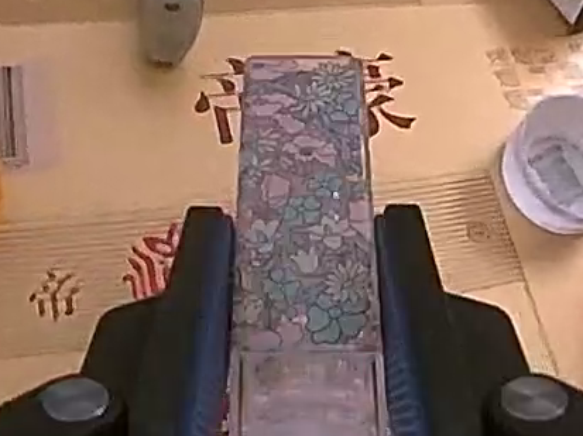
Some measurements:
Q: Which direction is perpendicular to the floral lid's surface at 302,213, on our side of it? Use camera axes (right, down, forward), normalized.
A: (0.02, -0.47, -0.88)
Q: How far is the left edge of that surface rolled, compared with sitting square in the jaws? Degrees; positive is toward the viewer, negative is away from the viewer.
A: 1
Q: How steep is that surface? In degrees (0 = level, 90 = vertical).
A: 8°
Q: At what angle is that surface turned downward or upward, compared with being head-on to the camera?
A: 29° upward
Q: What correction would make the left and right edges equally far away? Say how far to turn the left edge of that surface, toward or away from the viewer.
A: turn it 2° away from the viewer
